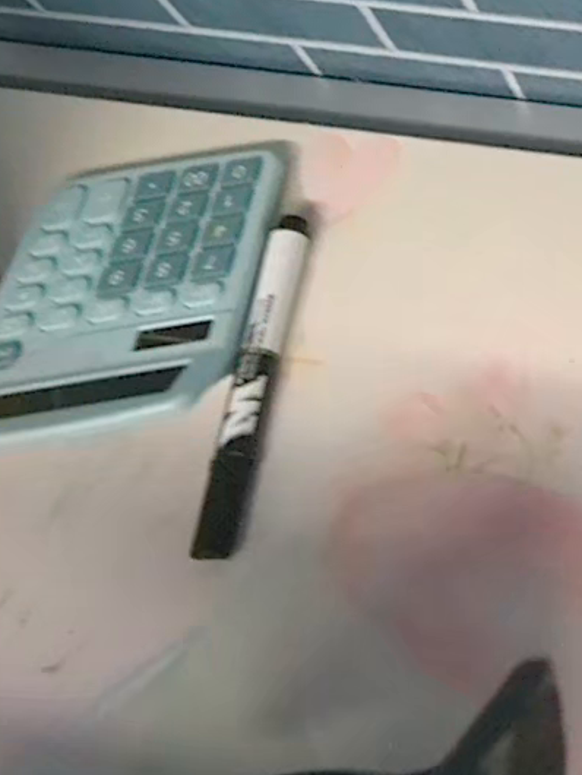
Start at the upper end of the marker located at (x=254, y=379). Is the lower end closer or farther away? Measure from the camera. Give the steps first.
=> Ends: lower (x=211, y=559); upper (x=293, y=214)
Axis, upper to lower (right, down, forward): (-0.15, 0.95, -0.28)
Result: Closer.
